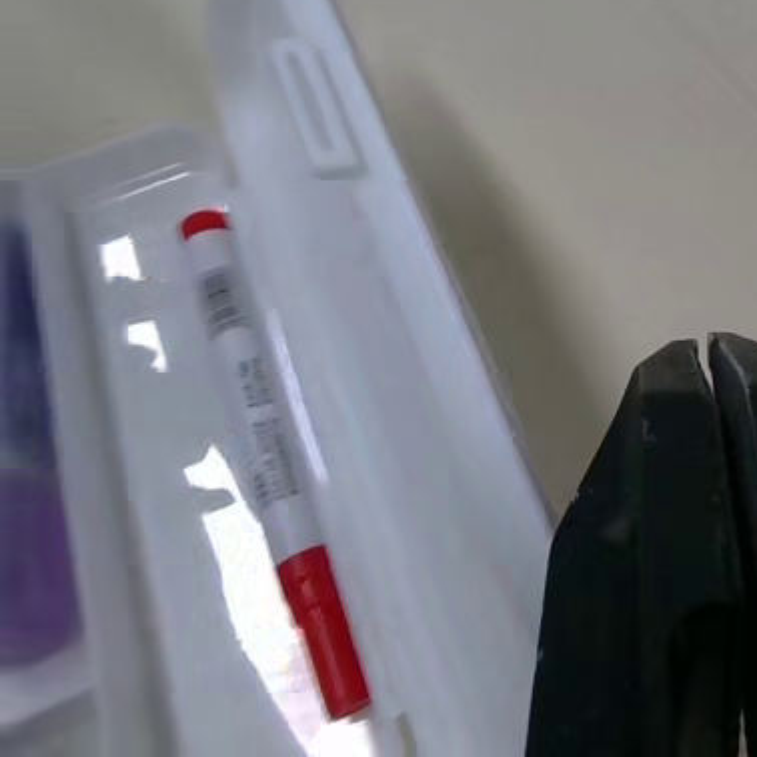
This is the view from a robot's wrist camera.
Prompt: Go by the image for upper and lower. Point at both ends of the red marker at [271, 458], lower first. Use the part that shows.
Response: [350, 715] and [198, 211]

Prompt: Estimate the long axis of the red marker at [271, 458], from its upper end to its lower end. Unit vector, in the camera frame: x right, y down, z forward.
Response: (0.32, 0.84, -0.44)

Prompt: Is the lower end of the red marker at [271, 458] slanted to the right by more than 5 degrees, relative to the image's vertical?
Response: Yes

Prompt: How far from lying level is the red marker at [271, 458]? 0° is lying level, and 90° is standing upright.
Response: 0 degrees

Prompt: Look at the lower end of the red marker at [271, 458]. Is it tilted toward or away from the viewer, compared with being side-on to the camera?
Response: Toward

